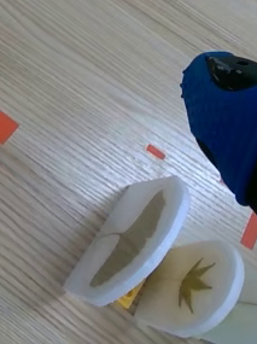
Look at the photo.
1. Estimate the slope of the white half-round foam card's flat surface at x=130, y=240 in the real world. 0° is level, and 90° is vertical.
86 degrees
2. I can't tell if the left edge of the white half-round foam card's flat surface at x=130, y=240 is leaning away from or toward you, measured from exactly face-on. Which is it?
away
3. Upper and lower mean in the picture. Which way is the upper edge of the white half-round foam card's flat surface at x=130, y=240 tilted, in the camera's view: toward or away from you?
away
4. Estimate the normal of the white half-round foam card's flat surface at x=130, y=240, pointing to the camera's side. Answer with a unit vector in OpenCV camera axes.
x=-0.73, y=-0.63, z=-0.26
